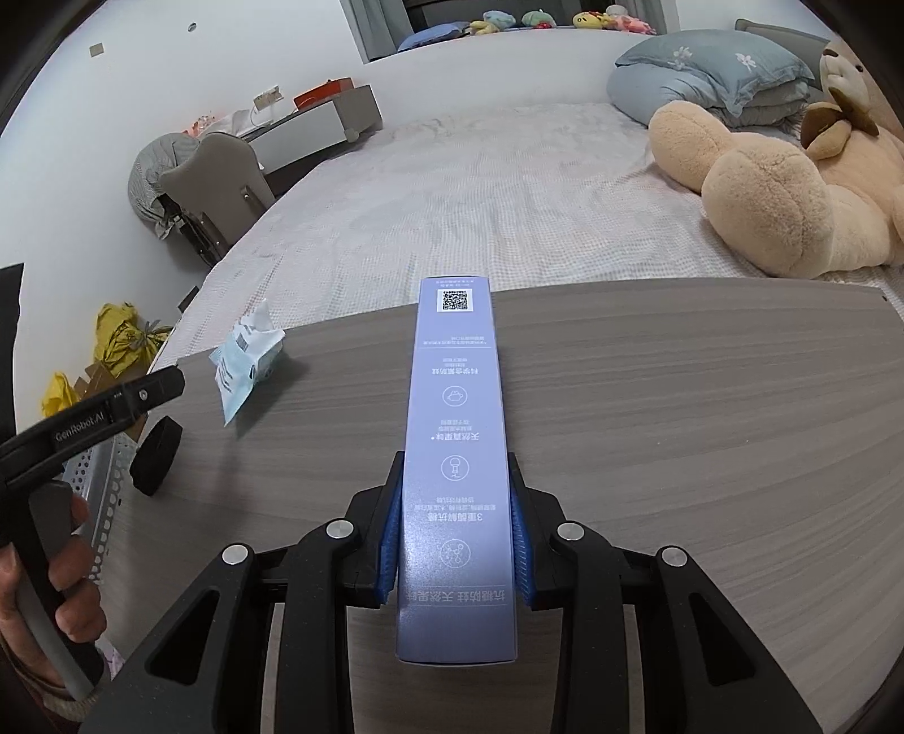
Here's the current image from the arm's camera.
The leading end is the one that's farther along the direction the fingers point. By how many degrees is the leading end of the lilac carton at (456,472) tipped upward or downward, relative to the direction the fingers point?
Up by 38°.

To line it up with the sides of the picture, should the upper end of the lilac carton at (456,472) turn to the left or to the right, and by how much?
0°.

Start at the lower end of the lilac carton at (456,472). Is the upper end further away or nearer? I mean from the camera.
Further away.

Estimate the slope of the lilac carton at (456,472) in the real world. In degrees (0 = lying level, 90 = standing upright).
0°.

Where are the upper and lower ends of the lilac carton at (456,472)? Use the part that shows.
(456,276) and (456,664)

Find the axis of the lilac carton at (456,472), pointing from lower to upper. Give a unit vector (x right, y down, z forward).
x=0.01, y=-0.77, z=0.64

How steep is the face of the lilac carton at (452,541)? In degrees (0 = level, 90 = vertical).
10°.

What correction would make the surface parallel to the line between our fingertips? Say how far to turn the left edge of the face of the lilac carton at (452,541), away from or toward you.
Turn it toward me by 4°.

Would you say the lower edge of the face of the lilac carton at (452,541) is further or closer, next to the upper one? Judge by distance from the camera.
Closer.

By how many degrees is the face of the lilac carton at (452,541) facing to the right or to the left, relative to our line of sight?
Left by 4°.

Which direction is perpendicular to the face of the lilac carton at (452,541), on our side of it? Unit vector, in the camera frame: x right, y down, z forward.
x=-0.07, y=-0.66, z=-0.75

